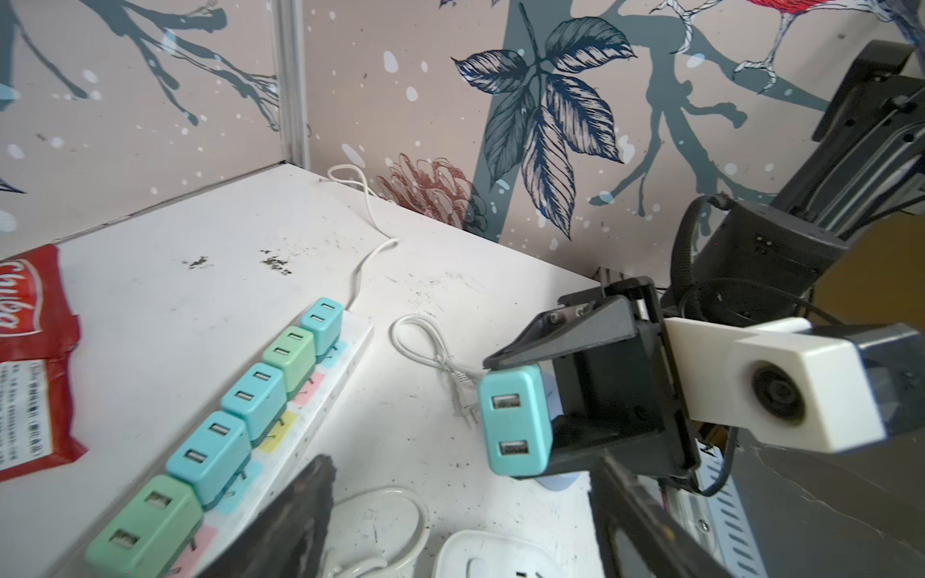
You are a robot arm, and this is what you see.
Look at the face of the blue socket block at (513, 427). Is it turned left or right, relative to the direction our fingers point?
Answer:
left
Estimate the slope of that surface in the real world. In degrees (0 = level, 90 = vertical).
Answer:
56°
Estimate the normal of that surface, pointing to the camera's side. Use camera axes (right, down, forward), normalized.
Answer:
(-0.24, -0.06, -0.97)
